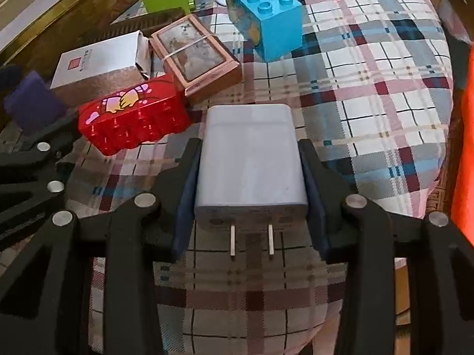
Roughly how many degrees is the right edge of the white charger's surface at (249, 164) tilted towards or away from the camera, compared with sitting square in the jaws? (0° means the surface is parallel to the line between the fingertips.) 1° towards
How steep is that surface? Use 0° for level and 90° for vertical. 15°
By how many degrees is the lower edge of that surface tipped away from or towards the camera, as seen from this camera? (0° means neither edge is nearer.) 37° towards
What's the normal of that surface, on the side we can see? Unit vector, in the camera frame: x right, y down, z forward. (-0.04, -0.57, -0.82)
